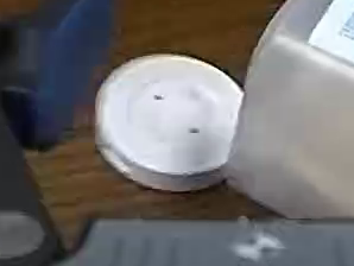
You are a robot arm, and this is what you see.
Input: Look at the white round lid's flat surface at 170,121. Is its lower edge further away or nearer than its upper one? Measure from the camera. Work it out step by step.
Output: Normal (right, down, forward): (0.12, -0.52, -0.84)
Result: nearer
